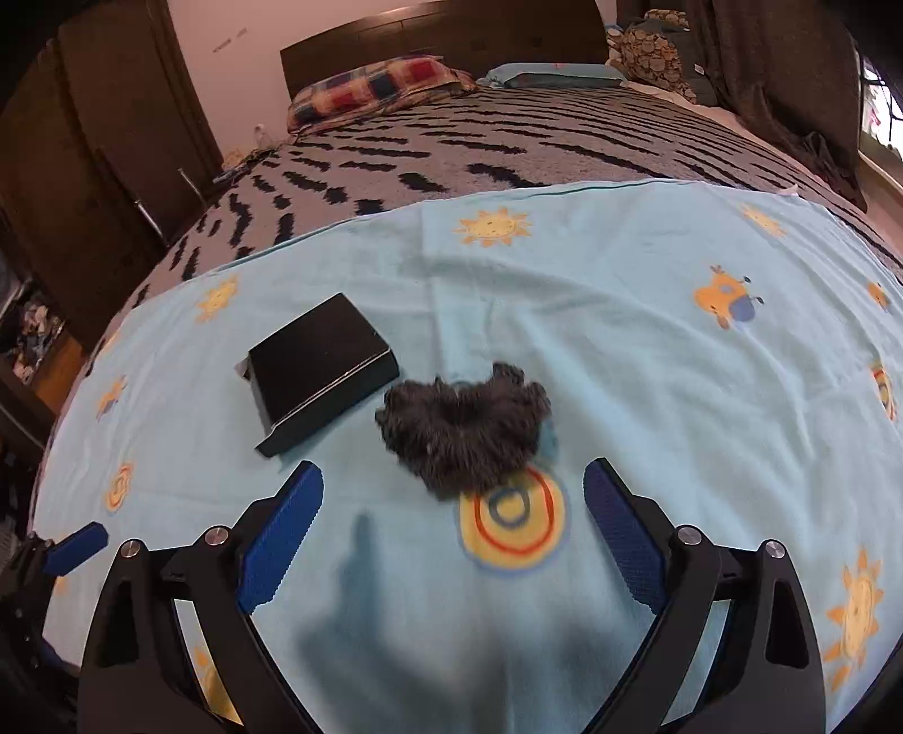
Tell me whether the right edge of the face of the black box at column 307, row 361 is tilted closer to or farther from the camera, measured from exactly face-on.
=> Closer.
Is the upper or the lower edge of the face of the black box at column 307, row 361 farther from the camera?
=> Upper.
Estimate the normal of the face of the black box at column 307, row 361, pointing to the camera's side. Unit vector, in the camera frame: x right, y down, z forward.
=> (-0.18, -0.63, -0.76)
